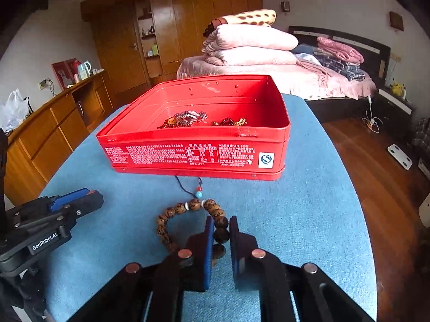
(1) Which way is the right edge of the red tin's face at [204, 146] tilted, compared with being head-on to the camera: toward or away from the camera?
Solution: Toward the camera
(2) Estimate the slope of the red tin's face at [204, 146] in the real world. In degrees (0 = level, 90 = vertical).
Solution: 90°
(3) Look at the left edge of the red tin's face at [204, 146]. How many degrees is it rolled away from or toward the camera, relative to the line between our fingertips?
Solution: 9° away from the camera
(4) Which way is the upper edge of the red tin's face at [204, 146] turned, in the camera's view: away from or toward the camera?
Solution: Toward the camera
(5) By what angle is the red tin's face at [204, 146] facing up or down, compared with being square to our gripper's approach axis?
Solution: 33° down
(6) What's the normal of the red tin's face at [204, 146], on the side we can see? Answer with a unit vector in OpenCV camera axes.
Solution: [-0.19, 0.65, -0.73]
